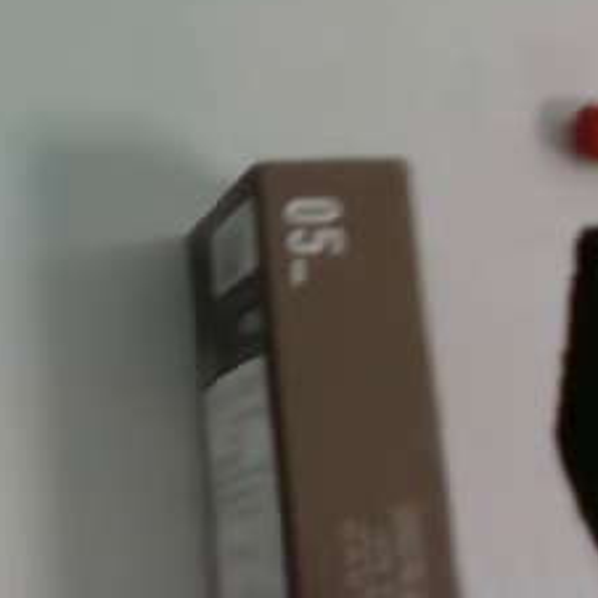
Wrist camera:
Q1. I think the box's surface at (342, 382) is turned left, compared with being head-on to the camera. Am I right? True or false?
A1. False.

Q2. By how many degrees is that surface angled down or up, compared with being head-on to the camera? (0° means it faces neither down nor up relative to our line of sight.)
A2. Up by 6 deg.

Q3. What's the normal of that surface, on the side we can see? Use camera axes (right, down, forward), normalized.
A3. x=0.25, y=-0.14, z=-0.96

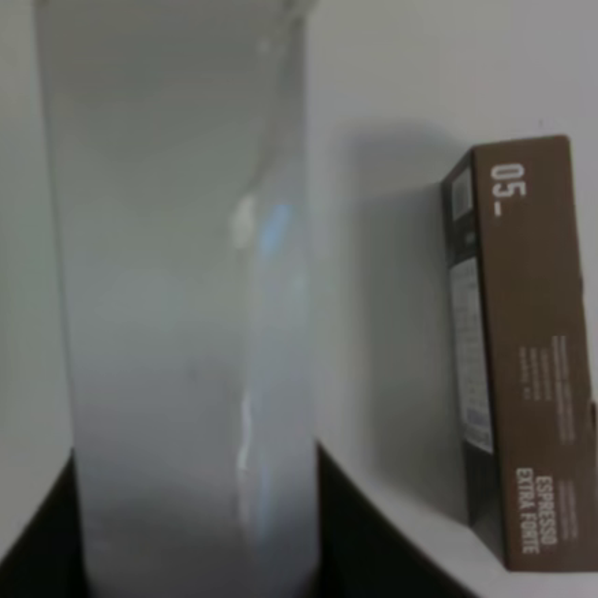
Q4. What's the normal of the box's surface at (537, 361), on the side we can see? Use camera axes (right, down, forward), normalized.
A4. x=-0.04, y=-0.03, z=-1.00

